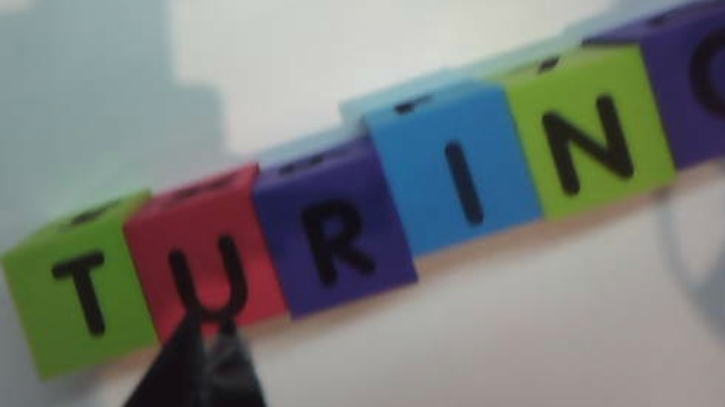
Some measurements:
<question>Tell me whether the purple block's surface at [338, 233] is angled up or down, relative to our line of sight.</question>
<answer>Down</answer>
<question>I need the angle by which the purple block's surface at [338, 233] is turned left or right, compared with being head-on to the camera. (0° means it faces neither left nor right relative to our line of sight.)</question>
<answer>1° right</answer>
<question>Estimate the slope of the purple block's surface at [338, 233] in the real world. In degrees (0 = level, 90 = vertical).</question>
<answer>1°</answer>
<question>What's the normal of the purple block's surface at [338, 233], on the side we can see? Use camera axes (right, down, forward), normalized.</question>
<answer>(0.06, 0.23, -0.97)</answer>
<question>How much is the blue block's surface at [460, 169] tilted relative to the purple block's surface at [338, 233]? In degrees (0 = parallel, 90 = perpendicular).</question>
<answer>0°</answer>
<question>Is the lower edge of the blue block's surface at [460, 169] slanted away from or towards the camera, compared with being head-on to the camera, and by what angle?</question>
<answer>11° away from the camera</answer>
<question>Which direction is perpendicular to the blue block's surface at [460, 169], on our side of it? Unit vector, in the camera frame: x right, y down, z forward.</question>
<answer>(0.06, 0.23, -0.97)</answer>
